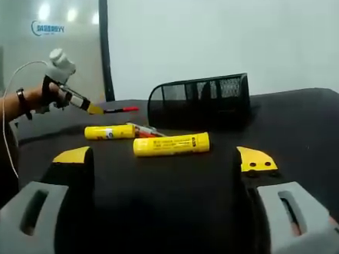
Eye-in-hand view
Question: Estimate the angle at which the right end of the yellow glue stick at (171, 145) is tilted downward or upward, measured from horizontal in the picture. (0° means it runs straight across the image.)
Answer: up by 4 deg

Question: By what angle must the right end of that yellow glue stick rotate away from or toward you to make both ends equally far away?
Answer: turn it away from me by 7 deg

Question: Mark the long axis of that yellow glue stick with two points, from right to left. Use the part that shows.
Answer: (209, 141) and (133, 147)

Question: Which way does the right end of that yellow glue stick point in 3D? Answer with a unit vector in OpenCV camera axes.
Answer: (0.99, -0.09, -0.12)

